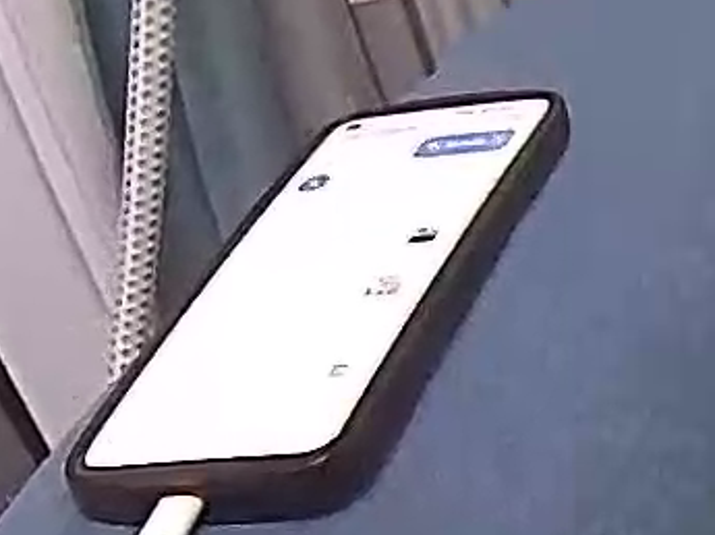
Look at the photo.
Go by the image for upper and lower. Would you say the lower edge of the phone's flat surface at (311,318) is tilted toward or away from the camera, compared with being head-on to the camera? toward
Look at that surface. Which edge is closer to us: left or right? right
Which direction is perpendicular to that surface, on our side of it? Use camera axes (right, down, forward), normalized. (-0.29, -0.84, -0.46)
